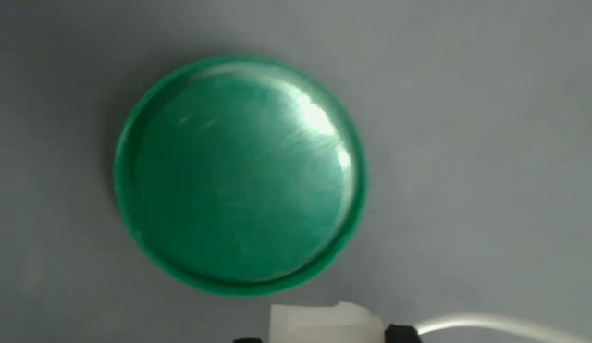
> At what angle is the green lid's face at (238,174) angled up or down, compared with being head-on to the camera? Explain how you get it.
Normal (right, down, forward): x=0.05, y=0.28, z=-0.96
Result: 16° down
